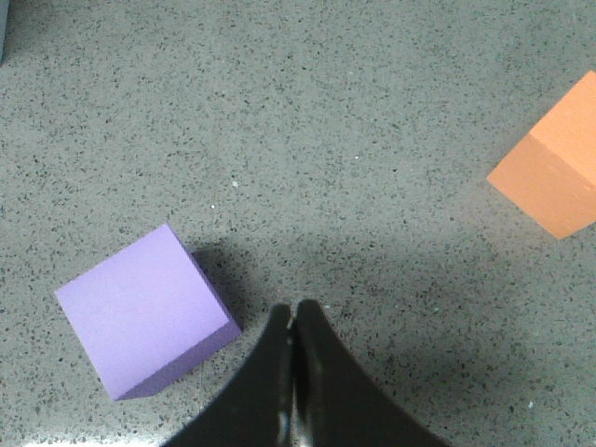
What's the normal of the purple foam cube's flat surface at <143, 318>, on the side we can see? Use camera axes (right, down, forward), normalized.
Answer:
x=0.03, y=-0.30, z=-0.95
